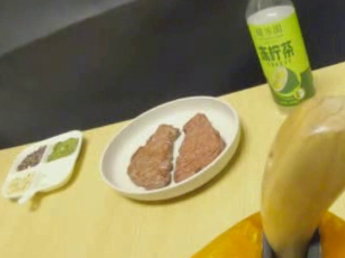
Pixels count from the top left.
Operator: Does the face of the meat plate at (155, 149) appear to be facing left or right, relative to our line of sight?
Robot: Left
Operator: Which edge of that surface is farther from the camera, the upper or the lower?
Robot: Upper
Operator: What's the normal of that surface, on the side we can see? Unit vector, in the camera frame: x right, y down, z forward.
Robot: [-0.47, -0.73, -0.50]
